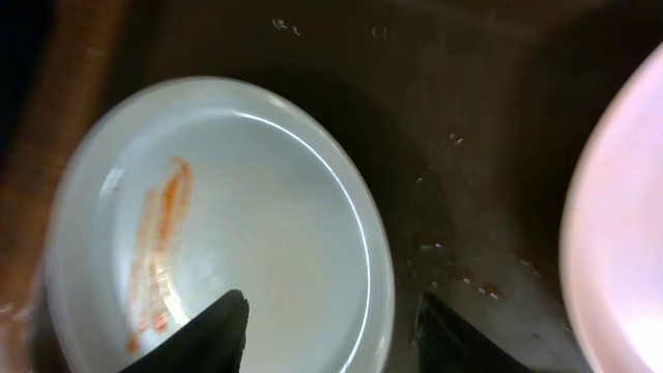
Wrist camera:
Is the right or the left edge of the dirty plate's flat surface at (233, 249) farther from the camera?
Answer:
the left edge
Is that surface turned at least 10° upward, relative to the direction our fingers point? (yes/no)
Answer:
yes
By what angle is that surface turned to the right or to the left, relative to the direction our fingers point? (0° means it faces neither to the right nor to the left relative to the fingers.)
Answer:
18° to the left
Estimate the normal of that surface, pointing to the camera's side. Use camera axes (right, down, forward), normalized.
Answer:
x=-0.28, y=0.03, z=-0.96
